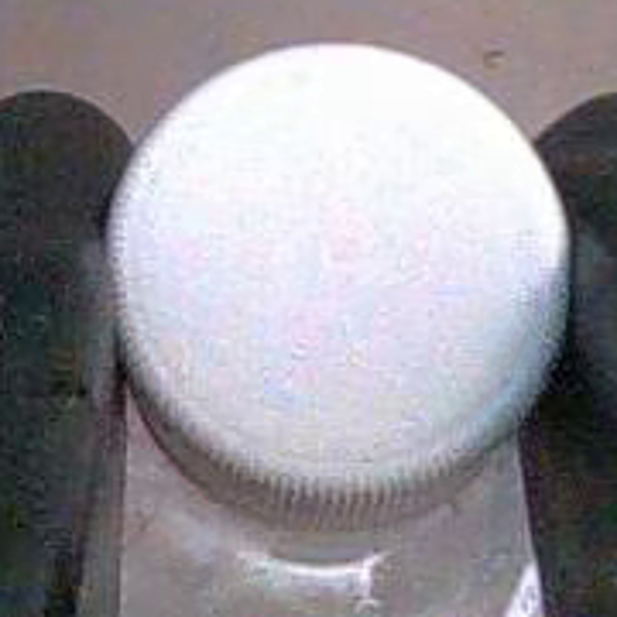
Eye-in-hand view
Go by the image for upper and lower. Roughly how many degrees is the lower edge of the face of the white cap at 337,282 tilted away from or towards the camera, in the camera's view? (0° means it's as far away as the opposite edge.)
towards by 12°
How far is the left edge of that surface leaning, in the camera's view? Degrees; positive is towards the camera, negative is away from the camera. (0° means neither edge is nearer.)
5
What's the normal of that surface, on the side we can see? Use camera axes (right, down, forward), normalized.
[0.07, -0.20, -0.98]
